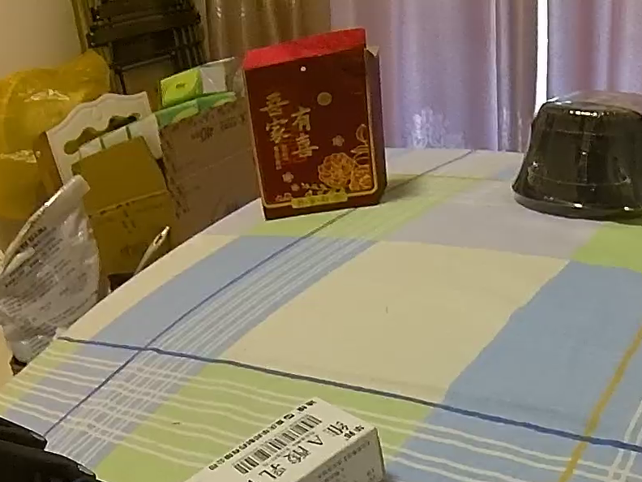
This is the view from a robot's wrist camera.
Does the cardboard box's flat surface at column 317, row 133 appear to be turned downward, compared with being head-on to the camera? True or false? true
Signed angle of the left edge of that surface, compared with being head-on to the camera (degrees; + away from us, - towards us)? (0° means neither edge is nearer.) 12
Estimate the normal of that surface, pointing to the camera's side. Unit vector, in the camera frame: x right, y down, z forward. [-0.18, 0.35, -0.92]
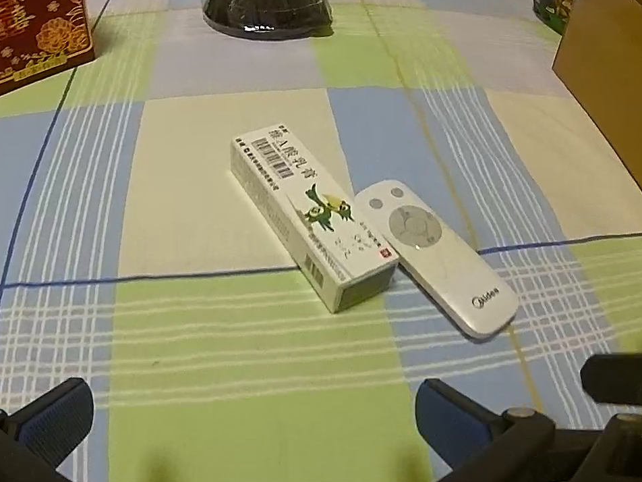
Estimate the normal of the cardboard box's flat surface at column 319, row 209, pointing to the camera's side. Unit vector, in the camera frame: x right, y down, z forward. [0.10, -0.62, -0.77]
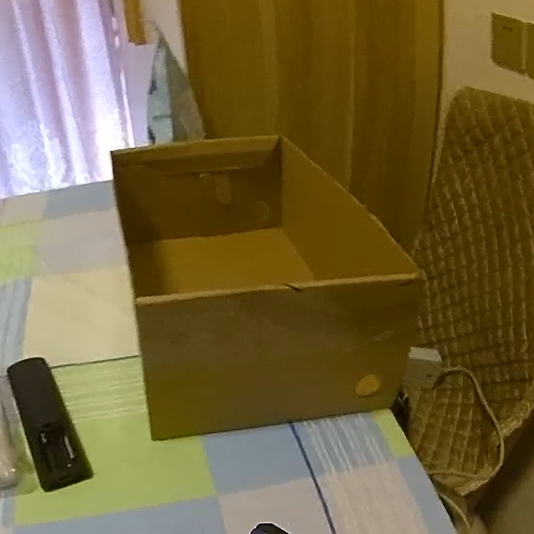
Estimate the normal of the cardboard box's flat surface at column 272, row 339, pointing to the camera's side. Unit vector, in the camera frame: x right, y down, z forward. [0.27, 0.48, -0.83]
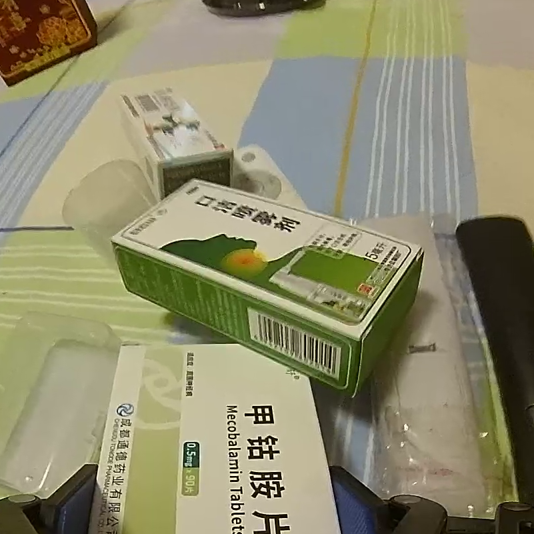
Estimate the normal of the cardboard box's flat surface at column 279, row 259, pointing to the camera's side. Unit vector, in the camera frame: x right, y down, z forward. [-0.05, -0.76, -0.64]
